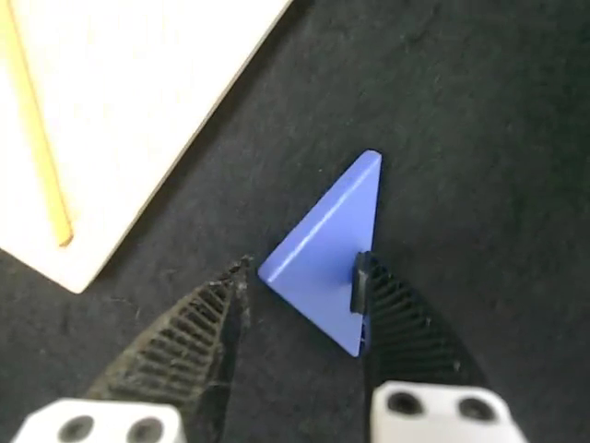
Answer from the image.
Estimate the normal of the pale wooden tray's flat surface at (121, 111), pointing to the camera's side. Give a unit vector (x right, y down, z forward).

[0.02, 0.30, -0.95]

